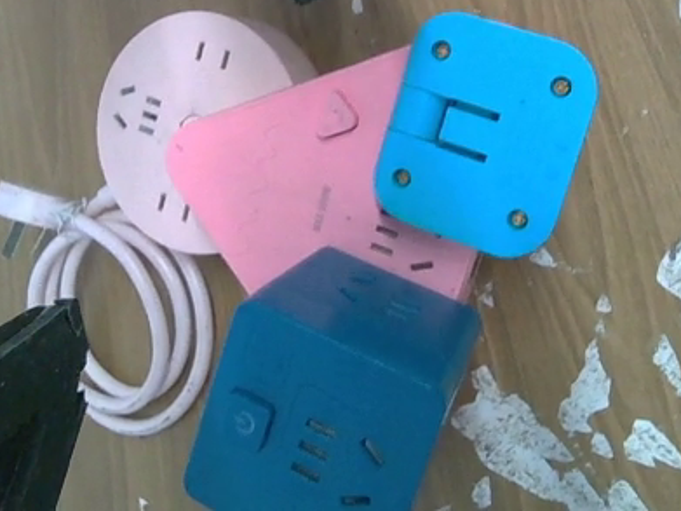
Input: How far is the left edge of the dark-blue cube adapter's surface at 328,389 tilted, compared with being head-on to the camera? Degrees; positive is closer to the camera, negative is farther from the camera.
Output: -21
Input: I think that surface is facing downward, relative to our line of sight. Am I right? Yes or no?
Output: Yes.
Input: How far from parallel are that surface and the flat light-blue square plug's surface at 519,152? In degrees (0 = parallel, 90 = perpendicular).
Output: 2 degrees.
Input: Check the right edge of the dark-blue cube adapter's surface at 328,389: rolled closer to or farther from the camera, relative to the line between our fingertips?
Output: Closer.
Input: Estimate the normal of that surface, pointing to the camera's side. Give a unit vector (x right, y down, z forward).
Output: [-0.31, 0.23, -0.92]
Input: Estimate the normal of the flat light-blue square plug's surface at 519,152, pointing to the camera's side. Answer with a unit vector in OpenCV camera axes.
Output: [-0.35, 0.23, -0.91]
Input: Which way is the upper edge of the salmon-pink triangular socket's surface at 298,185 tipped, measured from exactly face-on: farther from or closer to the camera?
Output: Closer.
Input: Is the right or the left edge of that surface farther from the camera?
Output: Left.
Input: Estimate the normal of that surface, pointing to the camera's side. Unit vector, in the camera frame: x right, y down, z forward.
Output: [-0.34, 0.23, -0.91]
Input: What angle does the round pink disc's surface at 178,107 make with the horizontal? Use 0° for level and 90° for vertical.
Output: 12 degrees.
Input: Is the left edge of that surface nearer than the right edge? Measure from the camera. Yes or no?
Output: No.
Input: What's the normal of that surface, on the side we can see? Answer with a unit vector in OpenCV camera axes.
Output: [-0.43, 0.19, -0.88]
